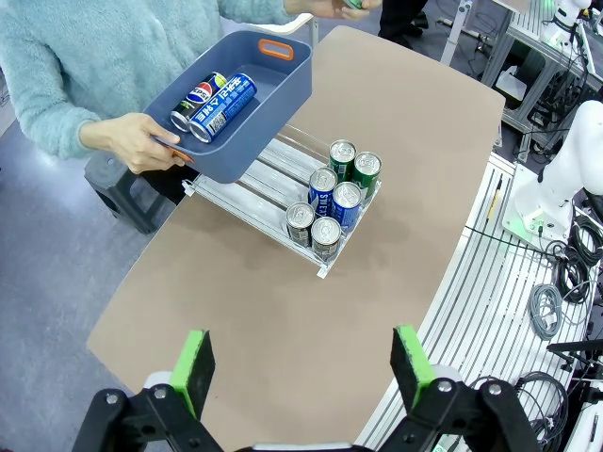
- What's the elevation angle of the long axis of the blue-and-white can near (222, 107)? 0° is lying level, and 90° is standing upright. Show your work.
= Ends: right (251, 79); left (194, 135)
Axis, left to right (right, down, forward): x=0.56, y=-0.77, z=0.32
Up: x=-0.03, y=-0.37, z=-0.93
Result: 2 deg
